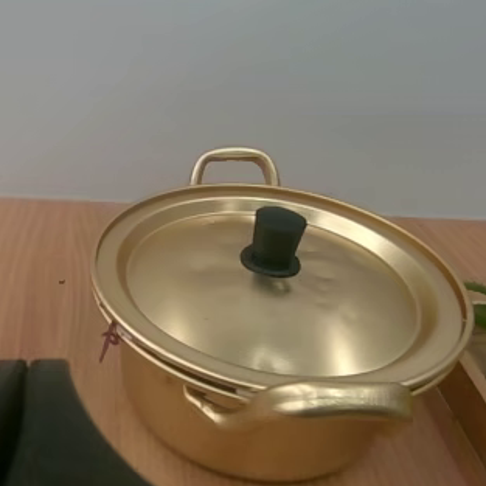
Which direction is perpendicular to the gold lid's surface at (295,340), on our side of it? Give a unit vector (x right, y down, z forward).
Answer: x=0.14, y=-0.85, z=-0.51
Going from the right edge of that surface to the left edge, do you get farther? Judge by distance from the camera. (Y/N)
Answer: N
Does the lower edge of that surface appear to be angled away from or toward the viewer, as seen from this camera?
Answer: Toward the viewer
